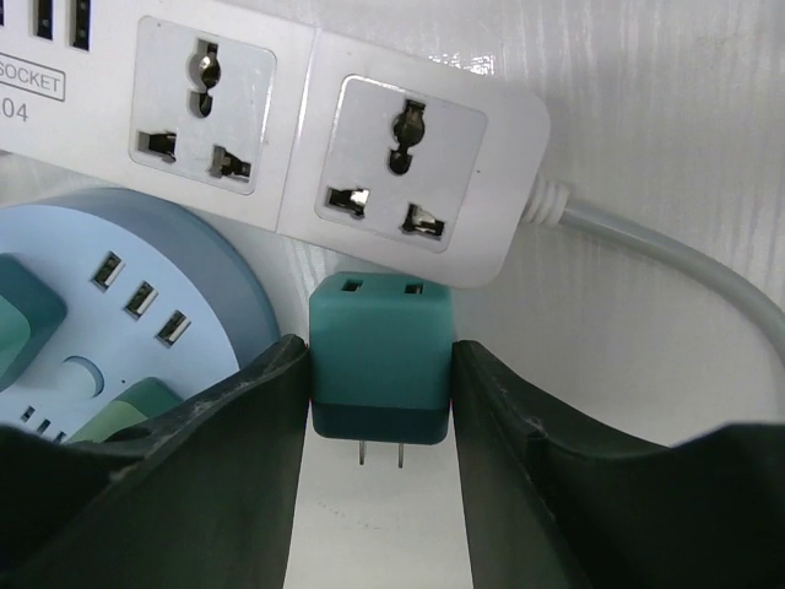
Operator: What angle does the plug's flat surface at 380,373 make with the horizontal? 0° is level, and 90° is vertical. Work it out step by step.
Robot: Normal (right, down, forward): [-0.08, 0.25, -0.97]
Up: [-0.12, 0.34, -0.93]
Result: 6°
